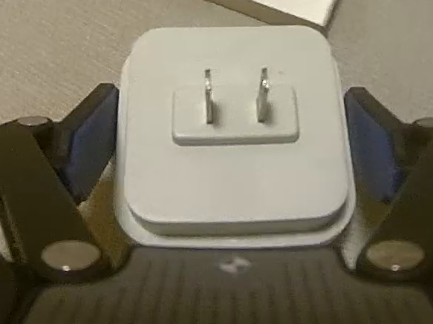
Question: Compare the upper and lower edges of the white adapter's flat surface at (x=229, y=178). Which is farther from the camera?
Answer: the upper edge

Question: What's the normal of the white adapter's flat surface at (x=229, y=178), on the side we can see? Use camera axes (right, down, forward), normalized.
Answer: [-0.01, -0.45, -0.89]

